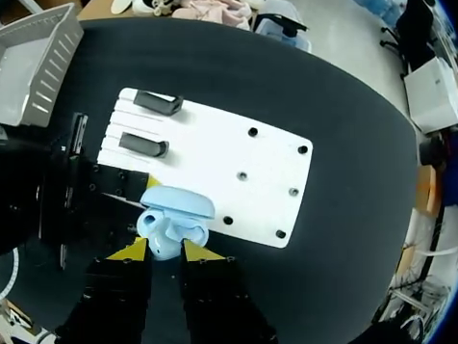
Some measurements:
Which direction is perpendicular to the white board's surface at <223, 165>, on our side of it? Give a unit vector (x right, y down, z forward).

[0.15, -0.05, -0.99]

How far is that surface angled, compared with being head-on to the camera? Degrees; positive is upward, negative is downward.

5

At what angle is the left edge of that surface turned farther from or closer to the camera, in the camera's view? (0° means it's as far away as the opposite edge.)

closer to the camera by 7°

